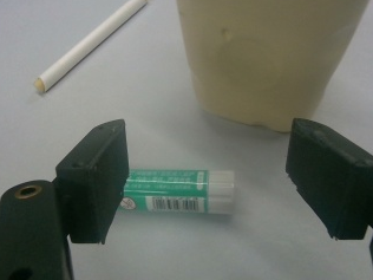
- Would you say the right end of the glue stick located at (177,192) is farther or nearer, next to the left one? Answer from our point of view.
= Nearer.
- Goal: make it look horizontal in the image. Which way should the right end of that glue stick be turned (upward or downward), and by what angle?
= Turn it upward by 1 deg.
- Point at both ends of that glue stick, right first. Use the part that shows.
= (233,192) and (120,191)
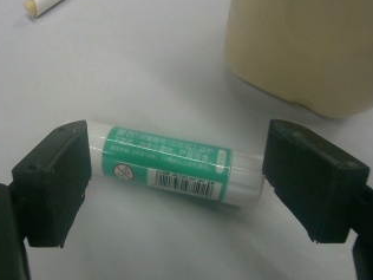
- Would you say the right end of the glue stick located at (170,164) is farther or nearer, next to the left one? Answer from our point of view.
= Nearer.
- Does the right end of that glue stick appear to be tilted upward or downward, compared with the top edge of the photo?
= Downward.
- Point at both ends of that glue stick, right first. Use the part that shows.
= (263,185) and (81,145)
